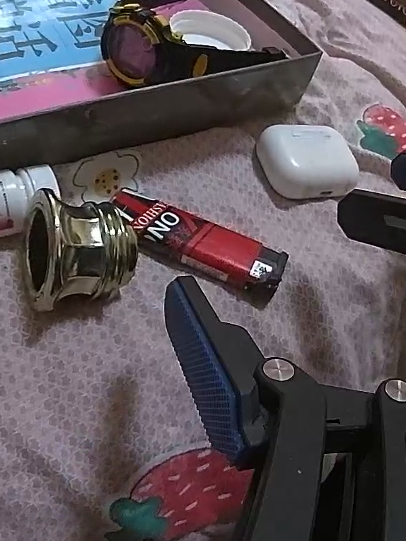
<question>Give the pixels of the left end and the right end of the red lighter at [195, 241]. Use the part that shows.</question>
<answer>[111, 197] and [278, 286]</answer>
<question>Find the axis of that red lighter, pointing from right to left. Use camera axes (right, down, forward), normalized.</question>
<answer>[-0.87, -0.48, 0.13]</answer>
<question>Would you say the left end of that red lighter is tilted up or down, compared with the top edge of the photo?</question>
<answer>up</answer>
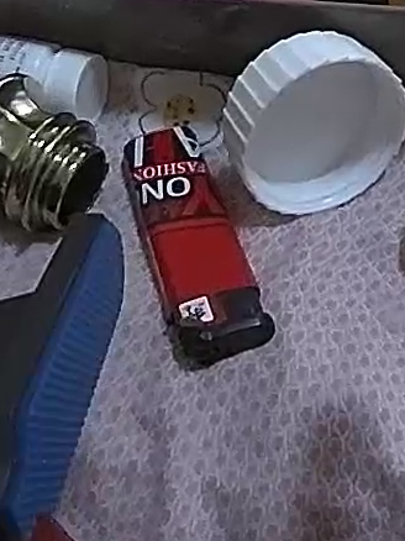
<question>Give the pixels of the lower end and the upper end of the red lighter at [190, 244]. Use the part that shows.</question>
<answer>[231, 356] and [151, 131]</answer>
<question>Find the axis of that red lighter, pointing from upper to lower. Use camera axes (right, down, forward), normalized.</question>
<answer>[0.26, 0.75, -0.61]</answer>
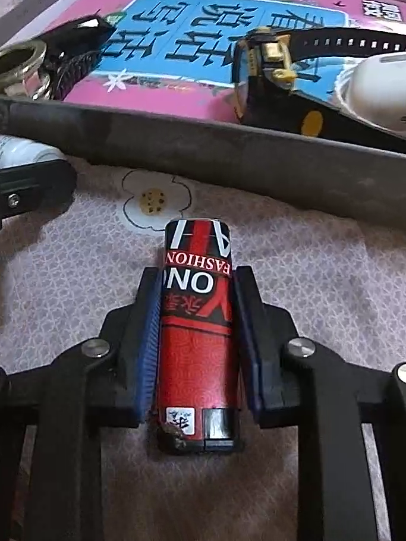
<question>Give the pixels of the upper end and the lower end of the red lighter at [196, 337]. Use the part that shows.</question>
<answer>[201, 219] and [192, 454]</answer>
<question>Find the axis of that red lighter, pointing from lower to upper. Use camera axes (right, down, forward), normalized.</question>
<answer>[0.02, -0.85, 0.52]</answer>
